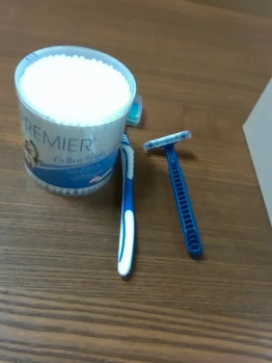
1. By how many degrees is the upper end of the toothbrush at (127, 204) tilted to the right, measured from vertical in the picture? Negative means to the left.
1
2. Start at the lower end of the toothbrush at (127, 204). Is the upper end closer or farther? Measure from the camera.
Farther
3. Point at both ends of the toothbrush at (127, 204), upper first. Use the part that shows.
(128, 134) and (127, 277)
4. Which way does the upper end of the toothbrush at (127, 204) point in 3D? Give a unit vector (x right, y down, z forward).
(-0.01, -0.80, 0.60)
